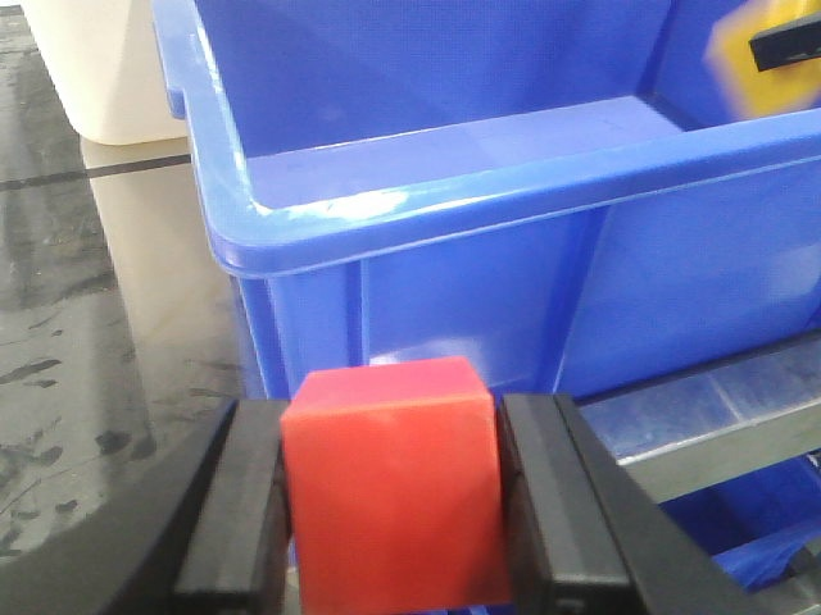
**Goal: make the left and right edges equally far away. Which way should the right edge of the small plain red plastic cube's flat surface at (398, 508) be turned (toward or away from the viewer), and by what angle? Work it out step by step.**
Normal (right, down, forward): [0.09, 0.10, -0.99]
Result: Turn it toward the viewer by 5°.

